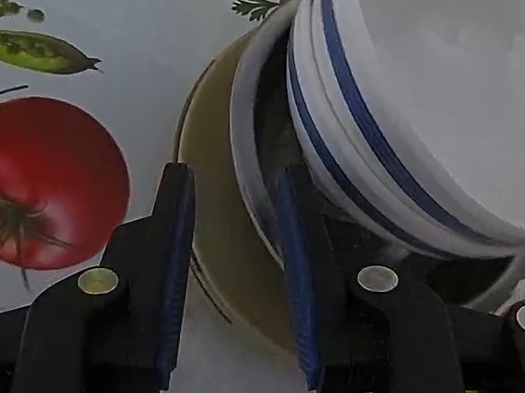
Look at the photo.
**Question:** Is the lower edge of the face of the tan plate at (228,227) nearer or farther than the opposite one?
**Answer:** nearer

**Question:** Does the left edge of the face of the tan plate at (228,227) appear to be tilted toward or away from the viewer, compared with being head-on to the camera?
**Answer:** toward

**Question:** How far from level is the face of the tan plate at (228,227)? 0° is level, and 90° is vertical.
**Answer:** 2 degrees

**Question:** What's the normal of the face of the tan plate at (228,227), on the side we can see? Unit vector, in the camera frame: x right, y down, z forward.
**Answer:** [0.39, -0.27, -0.88]

